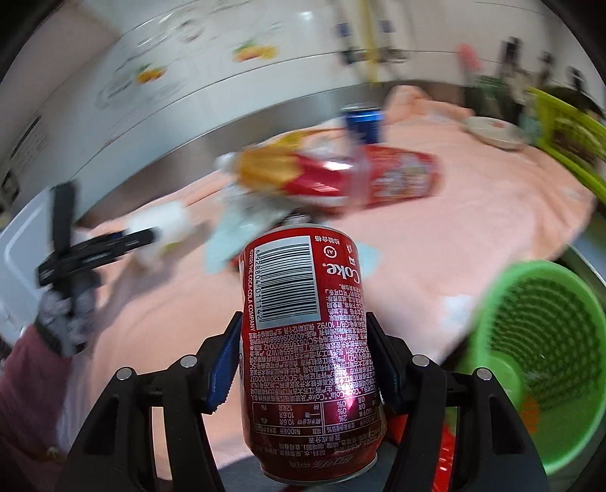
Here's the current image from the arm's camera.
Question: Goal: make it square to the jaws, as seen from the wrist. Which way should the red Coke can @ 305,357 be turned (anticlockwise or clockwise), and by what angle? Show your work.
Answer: Ends: upper 291,226; lower 321,483
Axis, lower to upper (right, down, forward): [-0.11, -0.86, 0.50]
Fingers: [-0.01, -0.21, 0.98]
Result: Turn it 8° clockwise.

